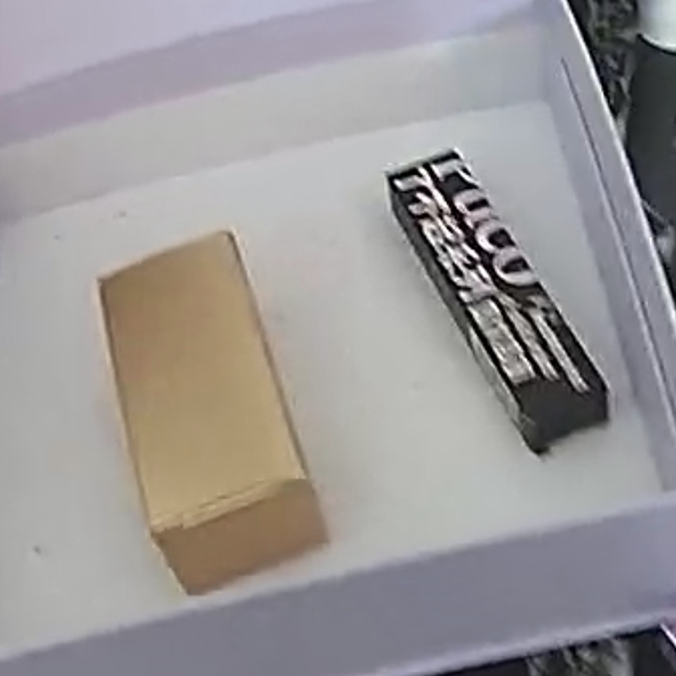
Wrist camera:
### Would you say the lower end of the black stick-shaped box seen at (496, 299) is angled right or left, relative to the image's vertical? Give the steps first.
Ends: lower (581, 441); upper (412, 158)
Result: Right.

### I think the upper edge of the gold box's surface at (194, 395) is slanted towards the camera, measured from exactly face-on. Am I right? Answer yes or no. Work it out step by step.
Normal (right, down, forward): (-0.15, -0.64, -0.75)
Result: No.

